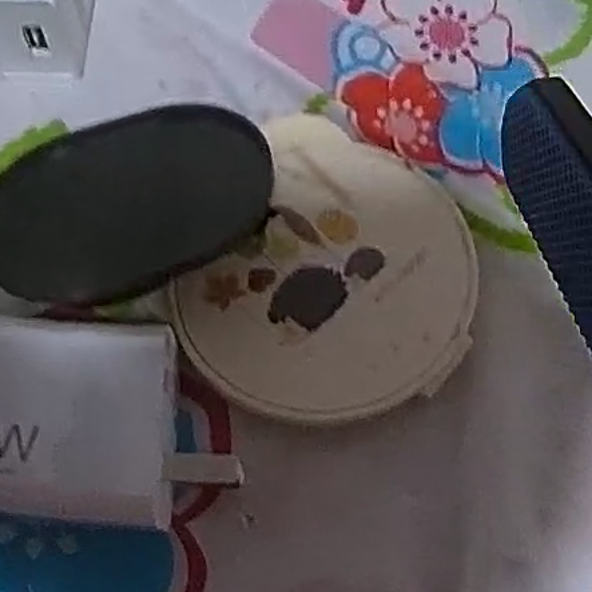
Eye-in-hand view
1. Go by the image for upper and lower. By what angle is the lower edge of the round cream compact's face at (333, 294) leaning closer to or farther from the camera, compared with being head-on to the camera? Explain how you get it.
Normal (right, down, forward): x=0.00, y=-0.32, z=-0.95
Result: 18° closer
